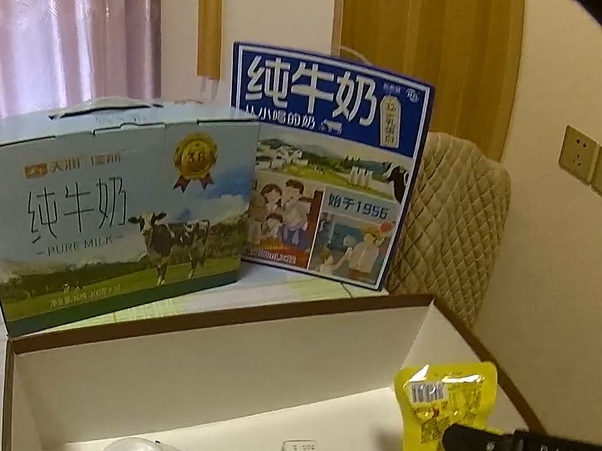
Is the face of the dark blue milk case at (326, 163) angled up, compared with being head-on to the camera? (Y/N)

N

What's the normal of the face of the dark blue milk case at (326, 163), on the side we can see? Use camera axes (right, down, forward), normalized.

(0.00, 0.40, -0.92)

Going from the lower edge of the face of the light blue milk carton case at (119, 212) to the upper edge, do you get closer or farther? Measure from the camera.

closer

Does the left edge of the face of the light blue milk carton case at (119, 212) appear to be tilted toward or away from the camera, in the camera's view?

toward

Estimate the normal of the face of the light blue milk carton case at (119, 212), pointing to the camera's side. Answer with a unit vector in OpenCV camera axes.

(0.62, 0.44, -0.65)

